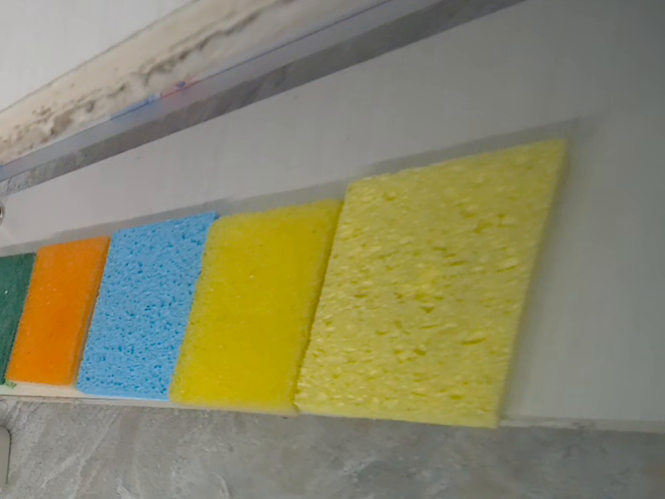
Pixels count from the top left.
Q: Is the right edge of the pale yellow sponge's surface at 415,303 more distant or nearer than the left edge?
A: nearer
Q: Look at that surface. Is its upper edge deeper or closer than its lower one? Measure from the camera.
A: deeper
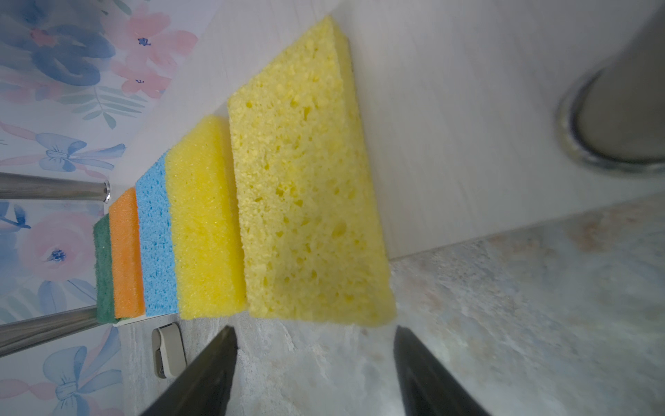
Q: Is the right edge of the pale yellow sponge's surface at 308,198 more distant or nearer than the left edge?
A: nearer
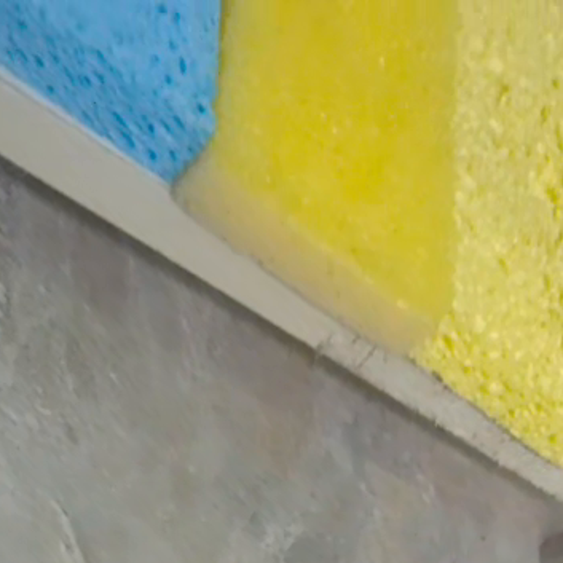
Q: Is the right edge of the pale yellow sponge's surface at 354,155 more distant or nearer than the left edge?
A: more distant
